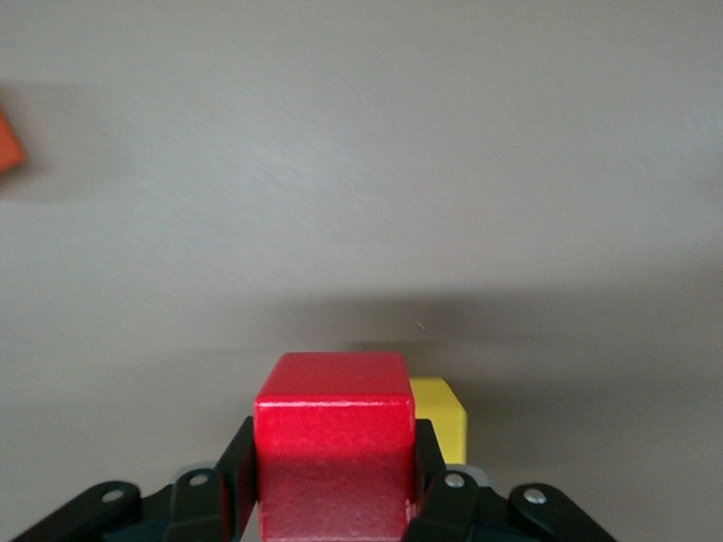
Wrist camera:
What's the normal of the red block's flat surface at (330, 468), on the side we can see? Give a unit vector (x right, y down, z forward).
[0.03, 0.09, -1.00]
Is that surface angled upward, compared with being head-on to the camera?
no
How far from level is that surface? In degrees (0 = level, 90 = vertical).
2 degrees
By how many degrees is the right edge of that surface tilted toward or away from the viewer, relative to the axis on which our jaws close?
2 degrees away
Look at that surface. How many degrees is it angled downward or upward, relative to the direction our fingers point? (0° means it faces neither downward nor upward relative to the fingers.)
1 degree down
